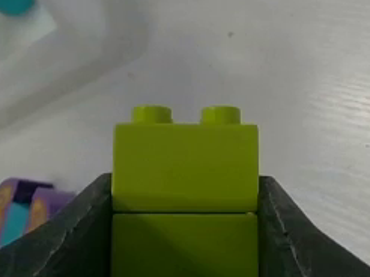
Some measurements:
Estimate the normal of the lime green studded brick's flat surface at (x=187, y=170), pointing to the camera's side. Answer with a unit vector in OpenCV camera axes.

x=-0.02, y=-0.26, z=-0.97

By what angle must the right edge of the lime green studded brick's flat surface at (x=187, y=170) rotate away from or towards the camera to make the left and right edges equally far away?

turn it away from the camera by 1 degree

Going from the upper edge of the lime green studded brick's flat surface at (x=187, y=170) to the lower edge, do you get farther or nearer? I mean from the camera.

nearer

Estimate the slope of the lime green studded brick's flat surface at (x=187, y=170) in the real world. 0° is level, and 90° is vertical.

33 degrees

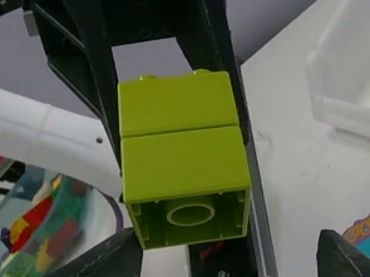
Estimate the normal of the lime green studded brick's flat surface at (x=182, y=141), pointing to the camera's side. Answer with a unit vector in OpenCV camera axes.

x=-0.08, y=-0.57, z=-0.81

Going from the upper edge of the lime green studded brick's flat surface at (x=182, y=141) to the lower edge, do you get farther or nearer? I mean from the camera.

nearer

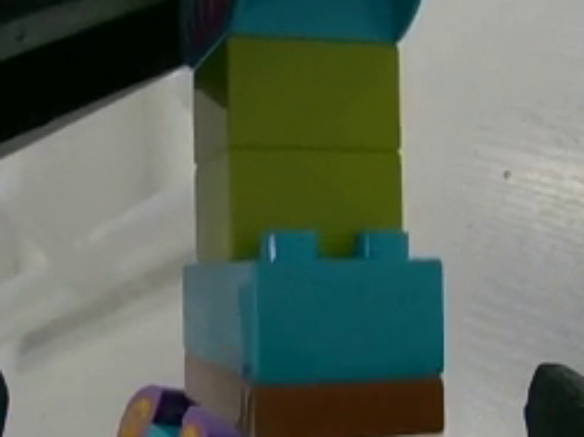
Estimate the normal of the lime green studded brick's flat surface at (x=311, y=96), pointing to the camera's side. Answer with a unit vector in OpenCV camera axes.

x=0.21, y=-0.06, z=-0.98

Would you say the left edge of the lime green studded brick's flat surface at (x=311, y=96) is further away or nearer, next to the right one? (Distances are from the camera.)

nearer

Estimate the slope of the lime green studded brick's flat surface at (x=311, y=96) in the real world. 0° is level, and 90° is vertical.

56 degrees

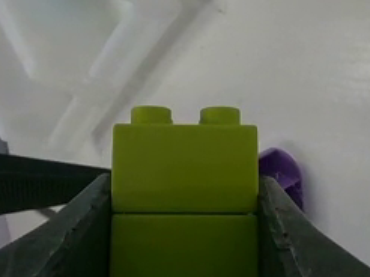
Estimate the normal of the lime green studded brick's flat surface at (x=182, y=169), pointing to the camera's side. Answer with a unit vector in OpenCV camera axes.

x=0.02, y=-0.16, z=-0.99

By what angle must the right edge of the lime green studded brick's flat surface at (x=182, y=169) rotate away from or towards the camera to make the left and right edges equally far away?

turn it towards the camera by 1 degree

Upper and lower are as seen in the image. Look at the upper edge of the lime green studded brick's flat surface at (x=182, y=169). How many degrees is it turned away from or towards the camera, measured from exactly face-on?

away by 6 degrees

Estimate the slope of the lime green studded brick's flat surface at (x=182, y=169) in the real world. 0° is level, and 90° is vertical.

60 degrees

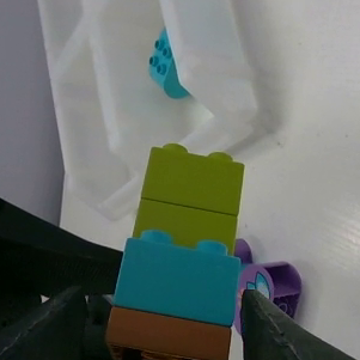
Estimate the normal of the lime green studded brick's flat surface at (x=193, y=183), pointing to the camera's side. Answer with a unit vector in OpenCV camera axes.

x=0.12, y=-0.48, z=-0.87

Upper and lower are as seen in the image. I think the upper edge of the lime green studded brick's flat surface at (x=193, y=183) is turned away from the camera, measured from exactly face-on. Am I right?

yes

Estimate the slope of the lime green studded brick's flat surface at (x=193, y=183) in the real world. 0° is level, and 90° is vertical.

66 degrees

